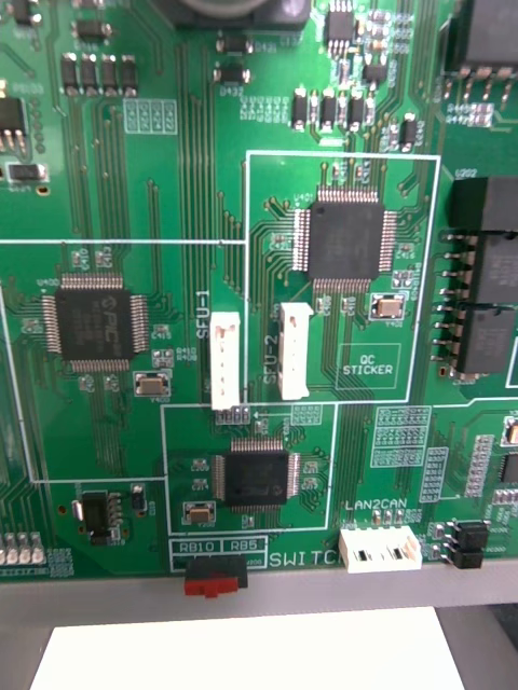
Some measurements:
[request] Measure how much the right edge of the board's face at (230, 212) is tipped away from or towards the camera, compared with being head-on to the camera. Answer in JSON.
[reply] {"direction": "away", "degrees": 1}
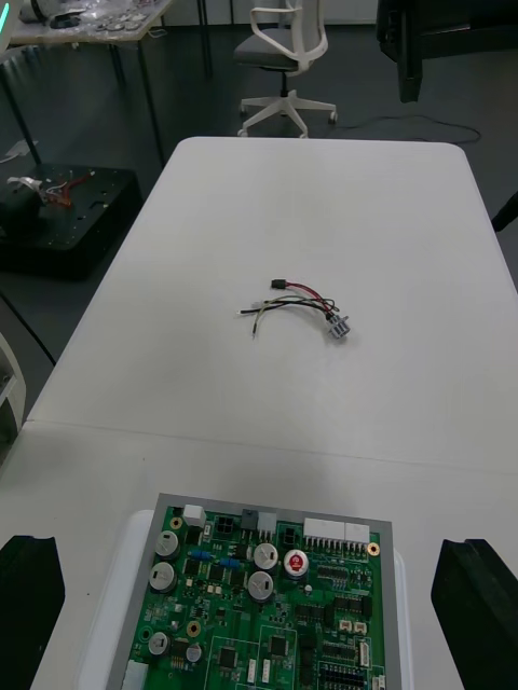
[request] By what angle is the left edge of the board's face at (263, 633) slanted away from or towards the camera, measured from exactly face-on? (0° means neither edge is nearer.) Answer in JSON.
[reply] {"direction": "away", "degrees": 3}
